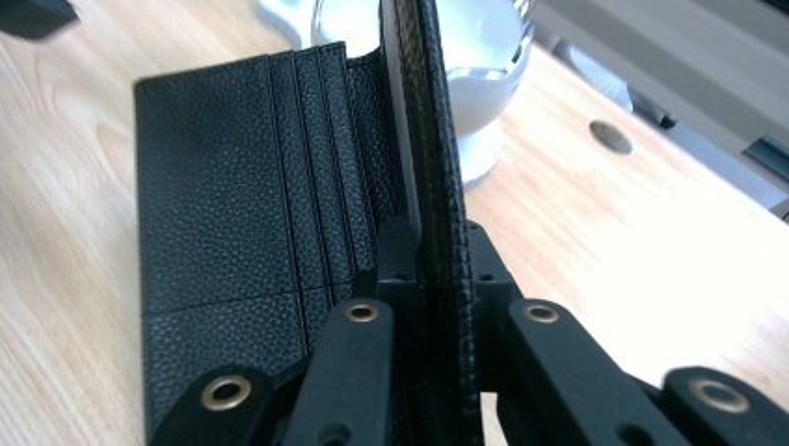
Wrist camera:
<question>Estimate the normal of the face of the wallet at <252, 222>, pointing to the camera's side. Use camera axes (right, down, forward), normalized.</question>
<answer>[0.04, -0.21, -0.98]</answer>
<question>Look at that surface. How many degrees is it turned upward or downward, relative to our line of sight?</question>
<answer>13° upward</answer>
